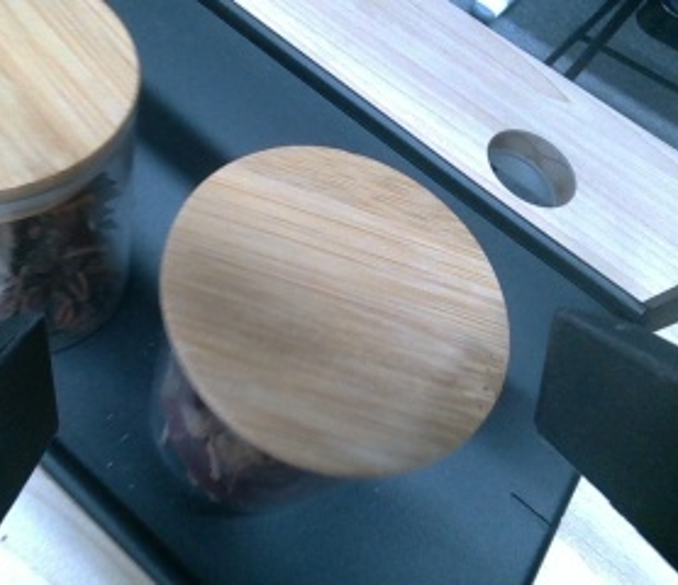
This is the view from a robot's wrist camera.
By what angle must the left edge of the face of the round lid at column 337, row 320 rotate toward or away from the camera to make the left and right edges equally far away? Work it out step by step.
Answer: Normal (right, down, forward): [0.35, -0.43, -0.83]
Result: turn it 22° away from the camera
